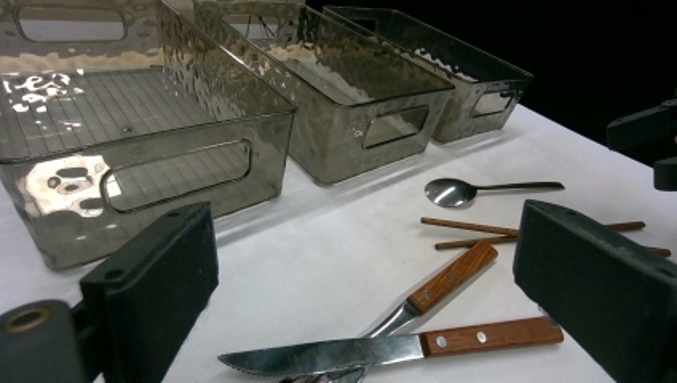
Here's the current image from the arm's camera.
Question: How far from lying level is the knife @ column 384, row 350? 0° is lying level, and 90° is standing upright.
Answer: 2°

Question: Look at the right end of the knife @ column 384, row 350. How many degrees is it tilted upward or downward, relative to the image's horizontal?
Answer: 7° upward

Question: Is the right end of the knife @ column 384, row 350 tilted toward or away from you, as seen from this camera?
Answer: Away from me

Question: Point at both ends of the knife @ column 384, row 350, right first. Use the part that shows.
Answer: column 561, row 329 and column 219, row 368

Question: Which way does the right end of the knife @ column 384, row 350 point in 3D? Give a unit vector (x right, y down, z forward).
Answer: (0.96, 0.02, 0.26)

